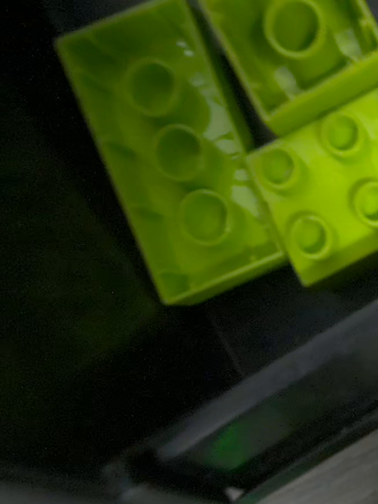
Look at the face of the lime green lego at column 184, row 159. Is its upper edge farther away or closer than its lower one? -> farther away
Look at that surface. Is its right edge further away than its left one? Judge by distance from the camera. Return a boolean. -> false
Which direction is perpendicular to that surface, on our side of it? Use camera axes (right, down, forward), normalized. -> (-0.54, -0.17, -0.82)
